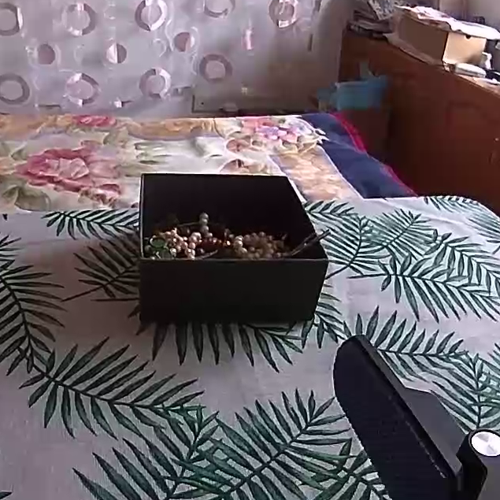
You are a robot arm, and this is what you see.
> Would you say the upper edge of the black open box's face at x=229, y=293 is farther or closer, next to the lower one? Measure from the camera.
closer
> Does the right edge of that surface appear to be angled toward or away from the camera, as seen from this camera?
away
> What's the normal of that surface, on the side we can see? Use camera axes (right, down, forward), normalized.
[0.17, 0.59, -0.79]
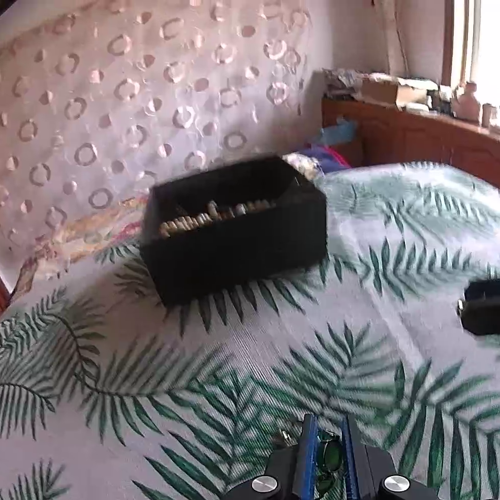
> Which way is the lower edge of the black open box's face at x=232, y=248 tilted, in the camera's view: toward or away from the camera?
away
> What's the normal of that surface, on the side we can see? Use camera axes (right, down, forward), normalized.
[0.22, 0.50, -0.84]
